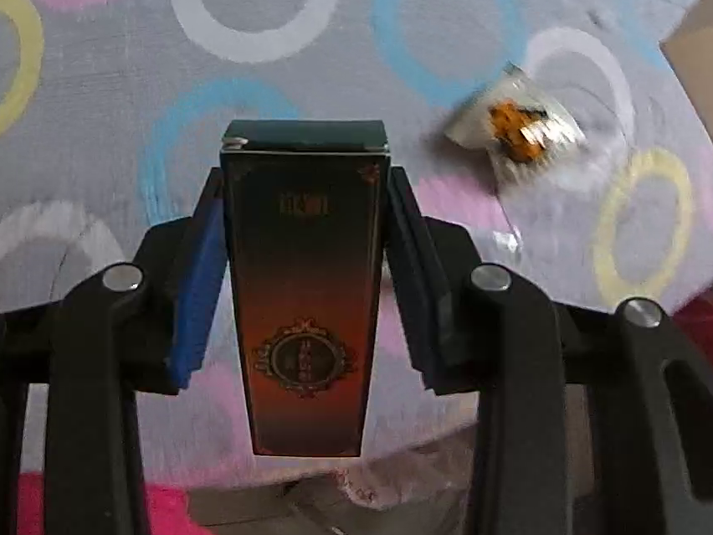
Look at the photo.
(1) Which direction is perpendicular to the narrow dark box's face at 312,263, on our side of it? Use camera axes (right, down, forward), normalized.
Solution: [0.04, 0.50, -0.86]
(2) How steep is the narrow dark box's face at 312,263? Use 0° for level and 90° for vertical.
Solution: 27°
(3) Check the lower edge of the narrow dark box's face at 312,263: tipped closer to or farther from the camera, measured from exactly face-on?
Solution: Farther from the camera
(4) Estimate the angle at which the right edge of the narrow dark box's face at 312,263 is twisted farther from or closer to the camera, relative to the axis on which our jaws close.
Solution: 4° closer to the camera
